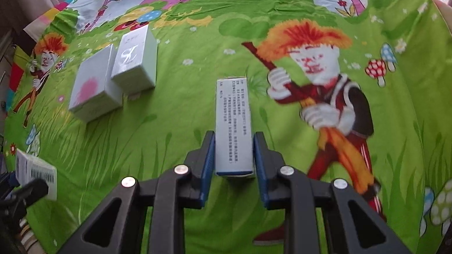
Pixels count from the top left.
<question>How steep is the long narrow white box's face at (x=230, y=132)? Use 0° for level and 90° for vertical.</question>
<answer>6 deg</answer>
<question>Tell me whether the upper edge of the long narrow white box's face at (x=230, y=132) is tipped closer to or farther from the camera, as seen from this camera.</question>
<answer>farther from the camera</answer>
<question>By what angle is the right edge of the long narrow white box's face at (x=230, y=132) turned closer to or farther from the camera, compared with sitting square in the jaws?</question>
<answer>2 deg closer to the camera</answer>
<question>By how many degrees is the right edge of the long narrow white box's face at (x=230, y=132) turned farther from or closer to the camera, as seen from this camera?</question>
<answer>3 deg closer to the camera</answer>
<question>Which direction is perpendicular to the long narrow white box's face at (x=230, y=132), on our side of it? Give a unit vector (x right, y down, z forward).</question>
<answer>x=-0.07, y=-0.46, z=-0.88</answer>
